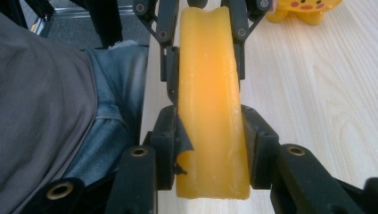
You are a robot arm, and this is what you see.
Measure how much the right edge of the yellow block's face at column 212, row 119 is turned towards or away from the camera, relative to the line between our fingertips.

4 deg towards the camera

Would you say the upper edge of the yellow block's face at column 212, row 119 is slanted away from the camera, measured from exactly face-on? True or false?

true

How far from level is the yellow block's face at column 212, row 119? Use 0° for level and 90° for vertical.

2 deg

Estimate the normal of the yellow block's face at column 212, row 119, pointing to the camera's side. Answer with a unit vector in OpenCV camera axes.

[-0.06, -0.41, -0.91]

